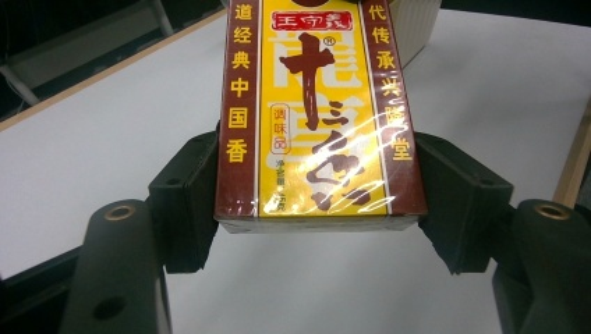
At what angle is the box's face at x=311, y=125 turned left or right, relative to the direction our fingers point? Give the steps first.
Normal (right, down, forward): [0.04, -0.36, -0.93]
Fingers: [0.00, -0.30, 0.95]
Result: 3° right

